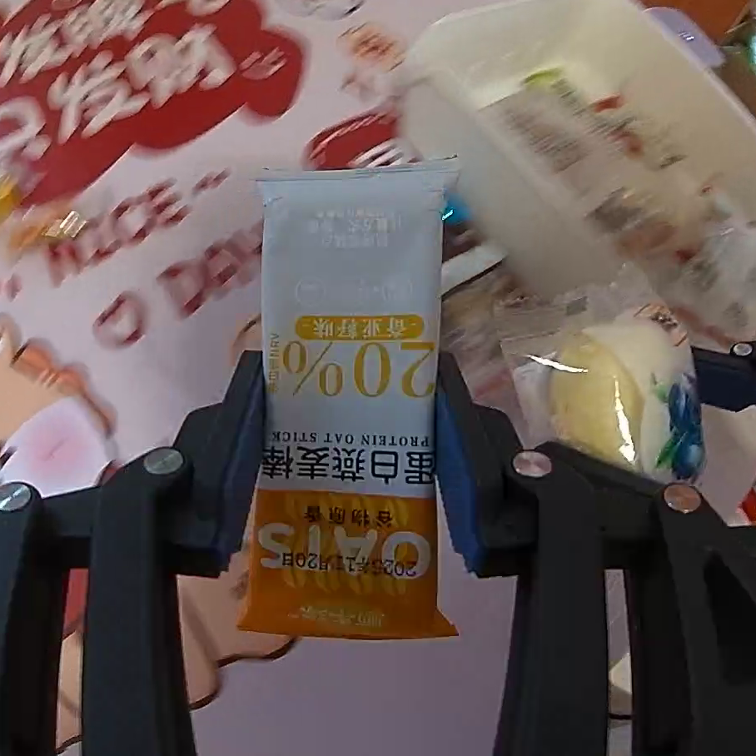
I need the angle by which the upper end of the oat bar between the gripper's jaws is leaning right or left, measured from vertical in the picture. left by 1 degree
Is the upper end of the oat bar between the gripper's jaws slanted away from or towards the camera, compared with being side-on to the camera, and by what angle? away from the camera by 1 degree
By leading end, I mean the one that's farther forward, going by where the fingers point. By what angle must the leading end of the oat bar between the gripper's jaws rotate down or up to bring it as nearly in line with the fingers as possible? turn it down by 55 degrees
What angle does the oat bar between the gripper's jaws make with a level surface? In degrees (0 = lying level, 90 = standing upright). 10 degrees
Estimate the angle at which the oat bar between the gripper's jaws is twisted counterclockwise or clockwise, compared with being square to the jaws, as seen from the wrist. counterclockwise by 2 degrees
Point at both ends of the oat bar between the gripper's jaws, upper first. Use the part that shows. <340, 160> and <352, 642>
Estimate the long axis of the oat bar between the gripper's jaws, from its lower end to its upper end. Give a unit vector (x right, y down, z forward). [-0.04, -1.00, 0.06]
